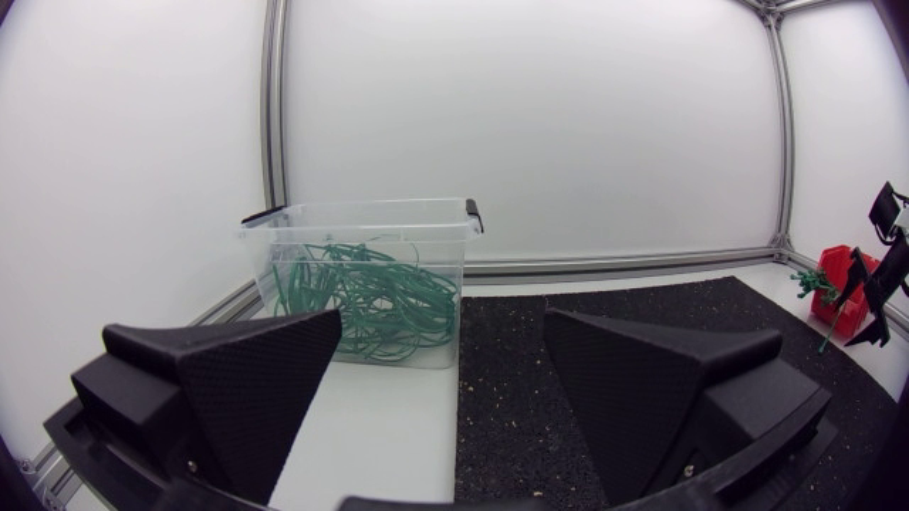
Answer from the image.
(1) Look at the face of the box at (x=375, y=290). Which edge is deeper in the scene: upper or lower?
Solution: The lower edge.
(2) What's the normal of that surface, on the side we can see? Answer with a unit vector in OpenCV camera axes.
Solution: (-0.05, 0.40, -0.91)
